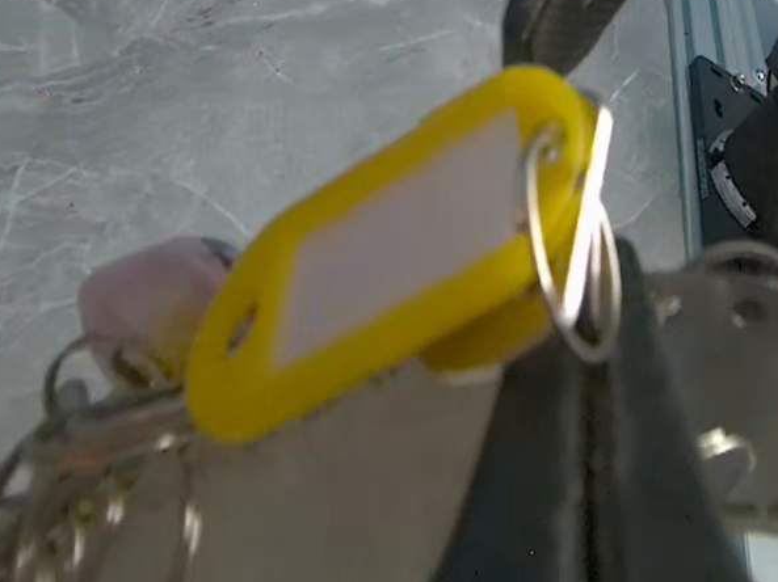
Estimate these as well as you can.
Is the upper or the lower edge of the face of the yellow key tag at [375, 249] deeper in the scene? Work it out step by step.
Normal (right, down, forward): (-0.61, -0.43, -0.66)
Result: the upper edge

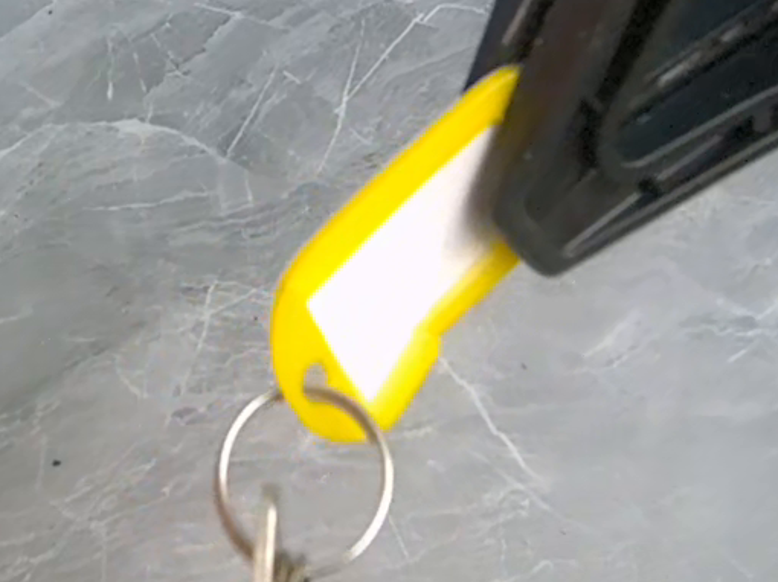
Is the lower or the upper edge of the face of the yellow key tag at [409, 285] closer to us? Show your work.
Normal (right, down, forward): (0.49, 0.41, -0.77)
Result: the upper edge

